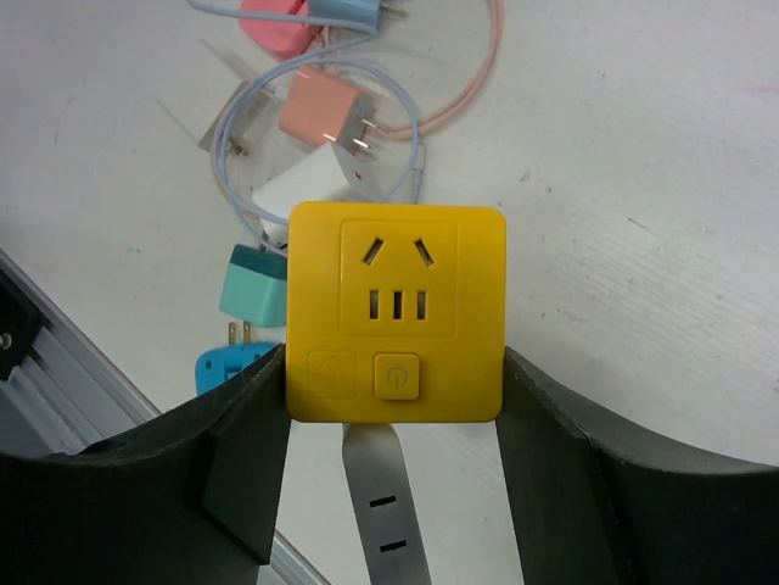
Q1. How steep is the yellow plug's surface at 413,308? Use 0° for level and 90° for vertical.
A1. 25 degrees

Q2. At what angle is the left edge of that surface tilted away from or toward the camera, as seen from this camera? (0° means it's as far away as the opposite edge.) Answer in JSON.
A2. {"direction": "toward", "degrees": 6}

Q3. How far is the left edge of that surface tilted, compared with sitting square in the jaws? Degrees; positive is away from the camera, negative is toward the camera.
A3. -4

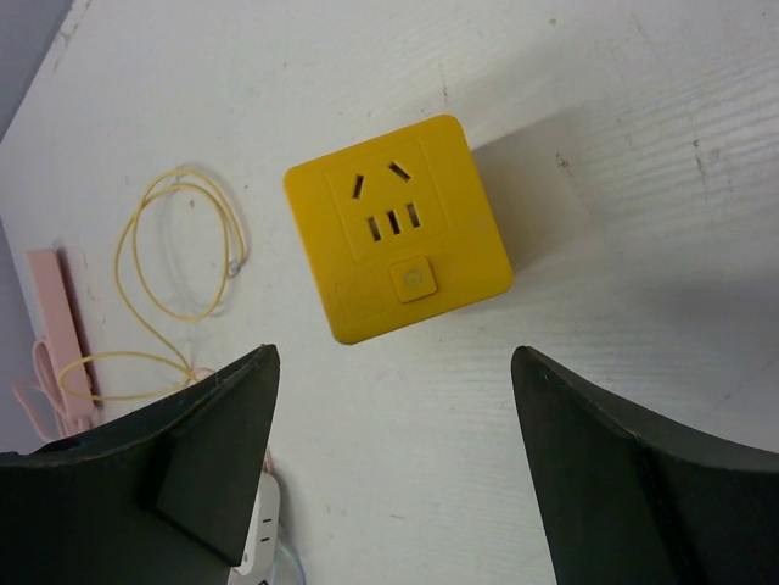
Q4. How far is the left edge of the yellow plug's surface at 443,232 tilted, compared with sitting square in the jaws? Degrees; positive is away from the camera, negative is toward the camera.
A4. 2

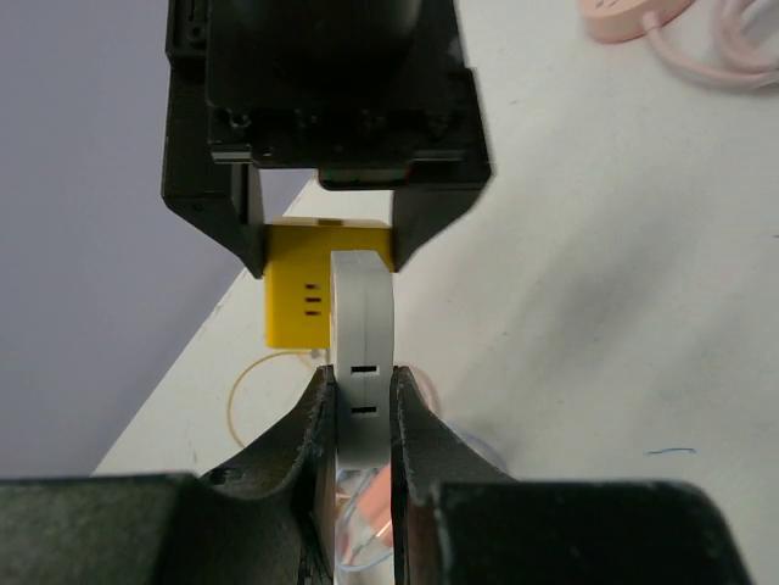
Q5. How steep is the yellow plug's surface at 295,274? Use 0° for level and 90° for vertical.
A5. 70 degrees

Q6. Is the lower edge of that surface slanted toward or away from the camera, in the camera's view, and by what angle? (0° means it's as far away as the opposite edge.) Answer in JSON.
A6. {"direction": "away", "degrees": 19}

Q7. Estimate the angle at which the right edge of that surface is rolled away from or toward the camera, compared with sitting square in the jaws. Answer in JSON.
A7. {"direction": "away", "degrees": 9}

